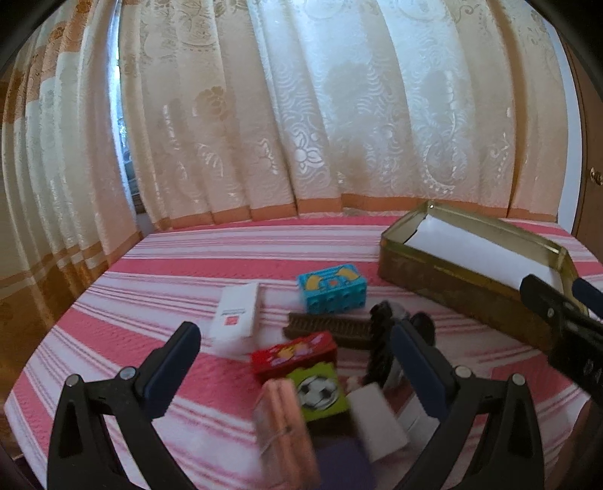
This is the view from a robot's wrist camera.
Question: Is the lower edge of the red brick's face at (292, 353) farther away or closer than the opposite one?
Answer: Closer.

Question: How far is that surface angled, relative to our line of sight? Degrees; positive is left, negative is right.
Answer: 8

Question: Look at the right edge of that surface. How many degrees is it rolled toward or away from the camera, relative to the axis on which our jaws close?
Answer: Toward by 7°.

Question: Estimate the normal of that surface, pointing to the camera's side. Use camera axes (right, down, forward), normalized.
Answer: [-0.10, -0.88, -0.47]

